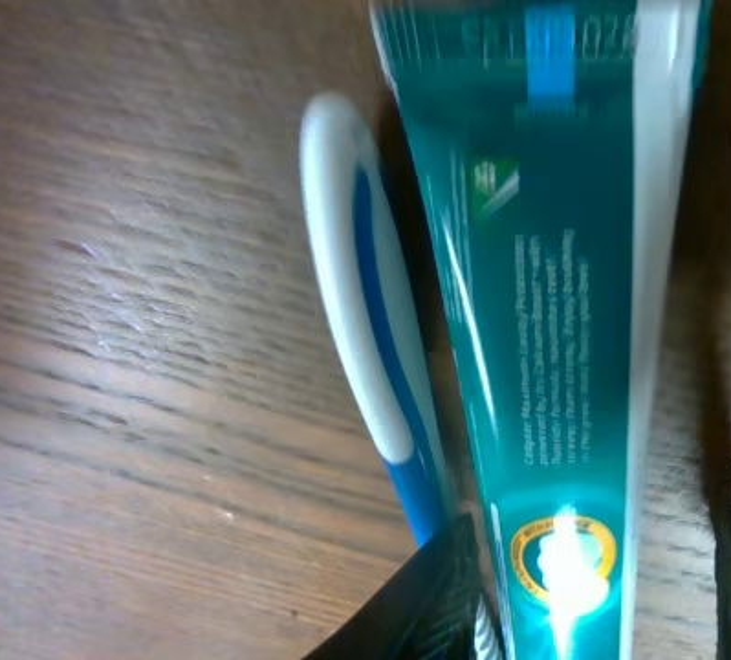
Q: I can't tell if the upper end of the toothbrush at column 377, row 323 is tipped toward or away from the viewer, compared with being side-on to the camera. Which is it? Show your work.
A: Ends: upper column 319, row 93; lower column 433, row 540
Axis, lower to upper (right, down, forward): [-0.23, -0.93, -0.28]
Result: Toward
